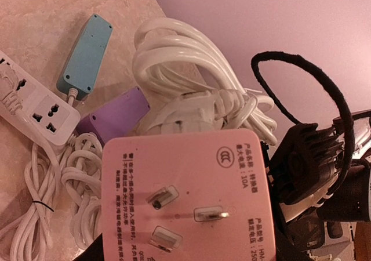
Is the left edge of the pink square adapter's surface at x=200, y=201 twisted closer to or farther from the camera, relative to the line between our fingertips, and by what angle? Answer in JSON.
{"direction": "none", "degrees": 0}
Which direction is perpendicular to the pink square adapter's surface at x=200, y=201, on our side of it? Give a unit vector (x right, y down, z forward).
(-0.01, -0.34, -0.94)
